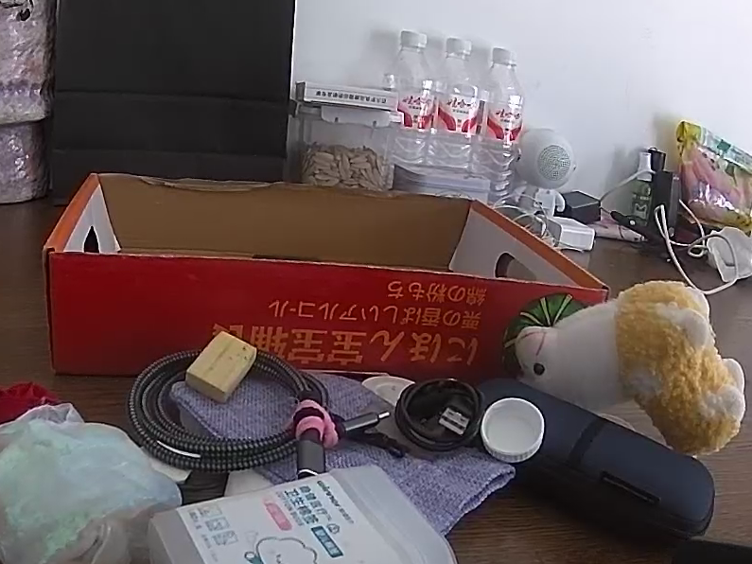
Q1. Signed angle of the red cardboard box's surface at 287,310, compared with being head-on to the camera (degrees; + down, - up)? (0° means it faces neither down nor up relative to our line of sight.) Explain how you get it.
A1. Normal (right, down, forward): [0.25, 0.37, -0.90]
Result: 24

